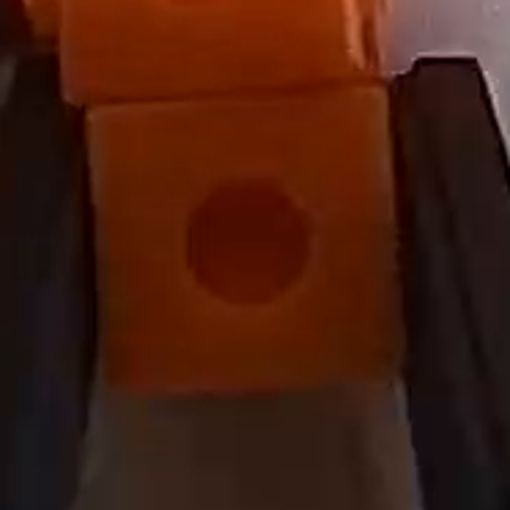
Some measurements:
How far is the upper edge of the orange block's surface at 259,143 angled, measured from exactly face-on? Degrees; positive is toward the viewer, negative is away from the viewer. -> 6
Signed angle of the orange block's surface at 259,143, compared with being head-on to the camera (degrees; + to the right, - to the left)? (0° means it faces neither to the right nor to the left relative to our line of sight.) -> 2
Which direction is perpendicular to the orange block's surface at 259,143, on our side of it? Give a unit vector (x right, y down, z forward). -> x=0.03, y=0.17, z=-0.98
